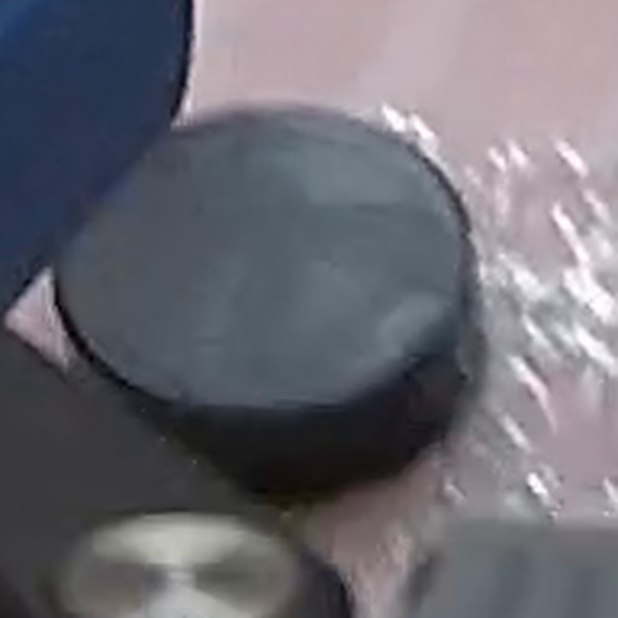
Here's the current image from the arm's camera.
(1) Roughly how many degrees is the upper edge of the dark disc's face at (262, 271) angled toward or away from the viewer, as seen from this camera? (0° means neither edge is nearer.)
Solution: away from the viewer by 40°
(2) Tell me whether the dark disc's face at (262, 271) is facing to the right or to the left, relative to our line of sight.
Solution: to the left
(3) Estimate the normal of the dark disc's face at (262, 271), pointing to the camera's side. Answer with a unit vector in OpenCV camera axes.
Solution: [-0.12, -0.62, -0.78]
